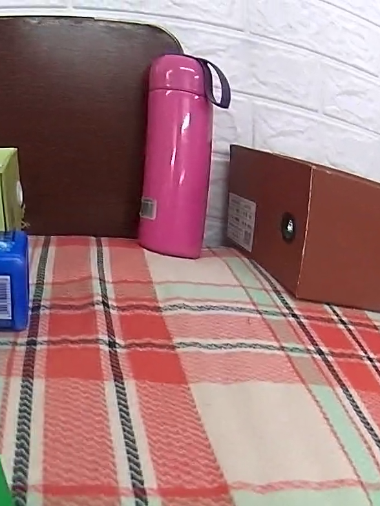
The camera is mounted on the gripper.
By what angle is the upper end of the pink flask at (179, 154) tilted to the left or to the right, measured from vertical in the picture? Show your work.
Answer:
Ends: upper (188, 55); lower (163, 253)
Result: right by 7 degrees
